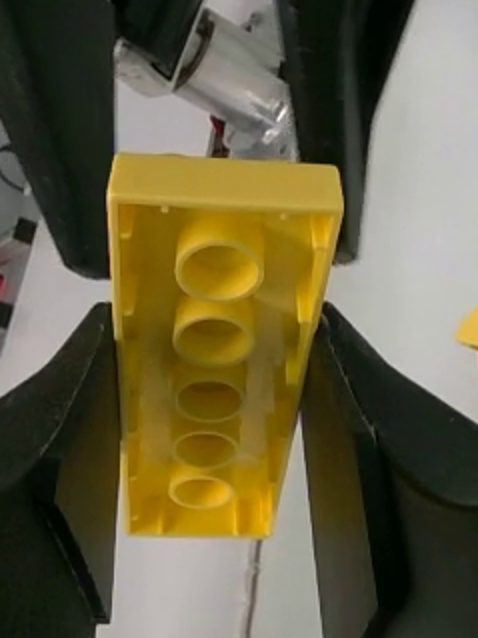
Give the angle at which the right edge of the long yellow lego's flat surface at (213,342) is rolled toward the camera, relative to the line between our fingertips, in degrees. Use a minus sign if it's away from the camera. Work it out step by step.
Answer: Normal (right, down, forward): (-0.01, 0.73, -0.68)
Line between the fingertips: (1.00, -0.01, 0.02)
Result: 2
